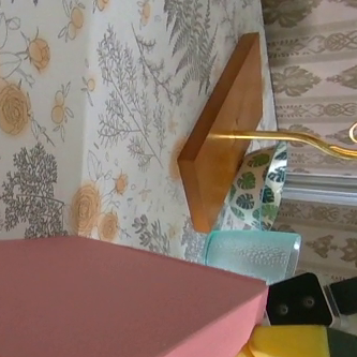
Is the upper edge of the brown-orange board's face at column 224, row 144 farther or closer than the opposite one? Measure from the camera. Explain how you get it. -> Normal (right, down, forward): x=0.92, y=0.11, z=-0.37
Result: closer
